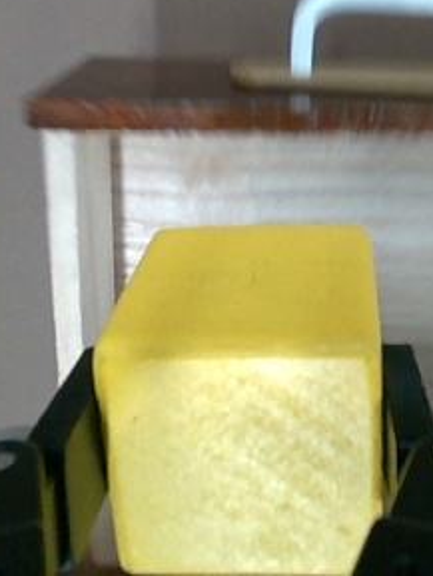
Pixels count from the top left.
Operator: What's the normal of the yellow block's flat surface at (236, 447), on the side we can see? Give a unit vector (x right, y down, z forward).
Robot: (-0.12, 0.43, -0.90)
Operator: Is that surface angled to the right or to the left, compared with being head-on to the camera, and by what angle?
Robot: To the left by 6°.
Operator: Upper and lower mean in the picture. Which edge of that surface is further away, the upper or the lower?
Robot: The lower edge.
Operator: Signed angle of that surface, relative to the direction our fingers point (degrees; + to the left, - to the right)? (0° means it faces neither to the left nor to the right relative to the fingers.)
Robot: 2
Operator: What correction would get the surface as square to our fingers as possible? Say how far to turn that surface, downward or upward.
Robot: Turn it upward by 5°.
